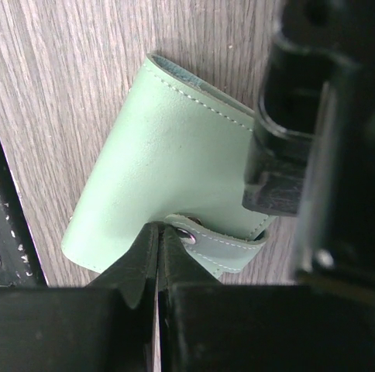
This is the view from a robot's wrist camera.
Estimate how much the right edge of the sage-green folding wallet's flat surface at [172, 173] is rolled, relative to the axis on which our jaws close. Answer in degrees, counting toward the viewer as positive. 5
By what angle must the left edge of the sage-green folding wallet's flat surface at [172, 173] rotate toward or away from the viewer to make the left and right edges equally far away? turn it toward the viewer by 5 degrees
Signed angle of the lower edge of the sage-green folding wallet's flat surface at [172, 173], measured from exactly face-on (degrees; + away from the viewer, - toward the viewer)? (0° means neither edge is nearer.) 34
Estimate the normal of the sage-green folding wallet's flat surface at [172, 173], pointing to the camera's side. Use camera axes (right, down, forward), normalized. (-0.03, 0.58, -0.81)
